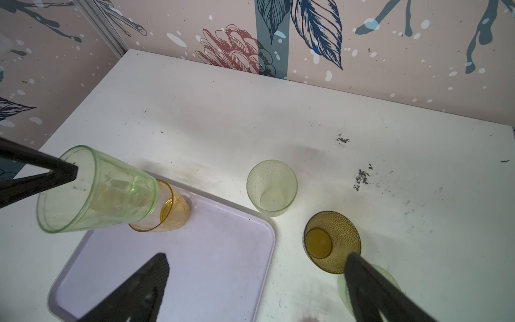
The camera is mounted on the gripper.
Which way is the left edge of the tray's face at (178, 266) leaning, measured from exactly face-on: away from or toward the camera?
away from the camera
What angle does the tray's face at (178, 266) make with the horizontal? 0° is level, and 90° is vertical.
0 deg
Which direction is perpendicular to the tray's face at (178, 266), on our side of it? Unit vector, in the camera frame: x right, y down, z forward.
(-0.10, -0.42, -0.90)
